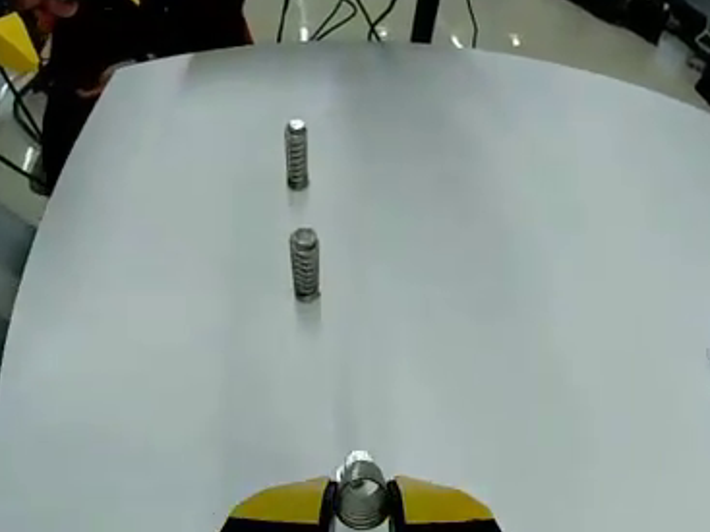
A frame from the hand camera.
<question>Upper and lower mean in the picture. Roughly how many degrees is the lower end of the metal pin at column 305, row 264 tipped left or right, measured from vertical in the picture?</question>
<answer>Right by 4 deg</answer>
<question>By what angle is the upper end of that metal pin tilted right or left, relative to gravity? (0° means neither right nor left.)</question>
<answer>Left by 1 deg</answer>
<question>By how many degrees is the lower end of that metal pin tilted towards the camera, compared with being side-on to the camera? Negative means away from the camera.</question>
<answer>-55</answer>
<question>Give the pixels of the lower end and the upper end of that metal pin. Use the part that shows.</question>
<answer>column 307, row 300 and column 303, row 228</answer>
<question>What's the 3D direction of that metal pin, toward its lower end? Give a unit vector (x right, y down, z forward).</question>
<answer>x=-0.06, y=0.58, z=0.81</answer>
